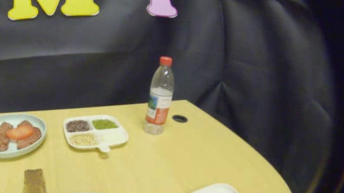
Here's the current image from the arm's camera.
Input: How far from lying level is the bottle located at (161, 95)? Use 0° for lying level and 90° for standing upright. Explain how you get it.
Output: Ends: upper (165, 56); lower (152, 134)
Axis, lower to upper (right, down, forward): x=0.19, y=-0.96, z=-0.22
Up: x=0.20, y=-0.93, z=-0.30
Result: 86 degrees
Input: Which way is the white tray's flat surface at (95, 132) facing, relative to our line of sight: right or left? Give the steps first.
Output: Normal (right, down, forward): x=0.20, y=-0.93, z=-0.31
Result: Right
